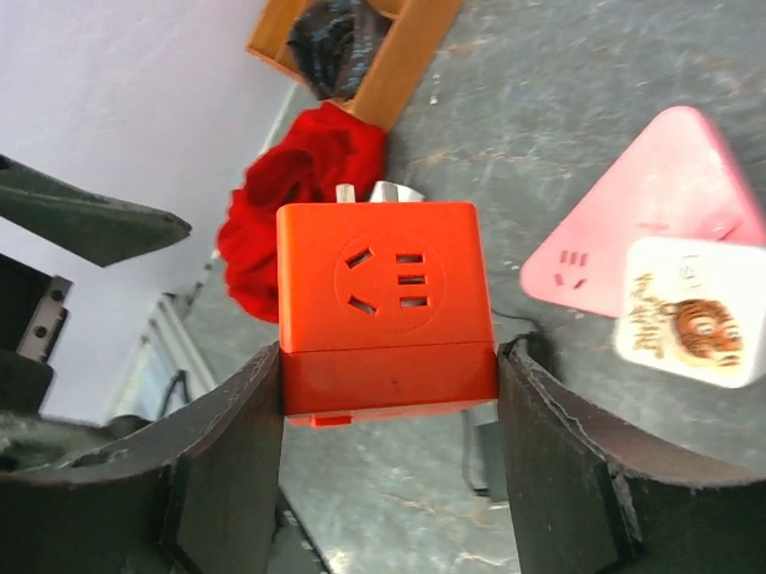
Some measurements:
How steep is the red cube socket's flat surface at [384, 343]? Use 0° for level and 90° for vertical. 50°.
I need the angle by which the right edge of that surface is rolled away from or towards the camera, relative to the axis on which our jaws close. Away by 9°.
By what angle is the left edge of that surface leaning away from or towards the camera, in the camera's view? Towards by 7°.
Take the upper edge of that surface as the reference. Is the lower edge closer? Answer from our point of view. Yep.
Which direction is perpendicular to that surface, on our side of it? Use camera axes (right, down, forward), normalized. x=0.12, y=-0.29, z=-0.95
